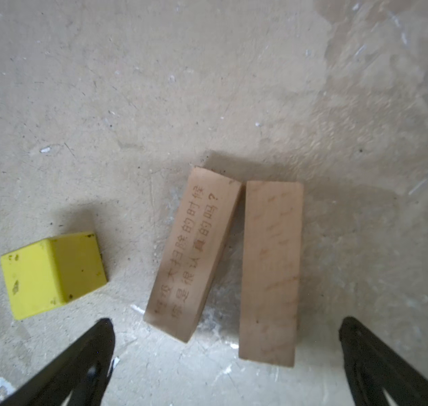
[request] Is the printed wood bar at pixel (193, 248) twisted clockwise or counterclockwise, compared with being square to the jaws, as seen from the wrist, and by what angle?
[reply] 20 deg clockwise.
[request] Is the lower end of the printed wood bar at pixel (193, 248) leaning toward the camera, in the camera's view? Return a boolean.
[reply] False
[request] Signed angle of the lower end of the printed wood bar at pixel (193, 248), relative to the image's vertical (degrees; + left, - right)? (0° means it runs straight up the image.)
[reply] 17
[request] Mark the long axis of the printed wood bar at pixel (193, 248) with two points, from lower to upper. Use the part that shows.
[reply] (166, 336) and (217, 173)
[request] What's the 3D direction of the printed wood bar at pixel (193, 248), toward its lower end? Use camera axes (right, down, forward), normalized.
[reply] [-0.32, 0.94, 0.09]
